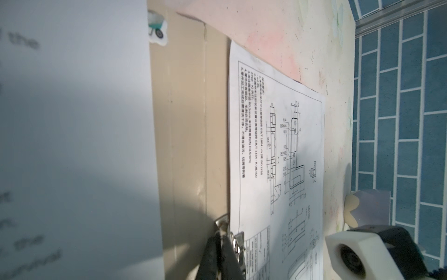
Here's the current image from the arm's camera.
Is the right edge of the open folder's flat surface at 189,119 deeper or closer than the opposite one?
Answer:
Deeper
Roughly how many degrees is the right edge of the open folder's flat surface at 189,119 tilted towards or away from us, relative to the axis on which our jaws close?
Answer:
40 degrees away
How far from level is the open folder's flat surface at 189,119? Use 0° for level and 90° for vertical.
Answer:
2 degrees
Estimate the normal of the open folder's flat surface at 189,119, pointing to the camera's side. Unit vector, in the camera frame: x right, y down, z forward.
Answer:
(0.68, -0.04, -0.73)
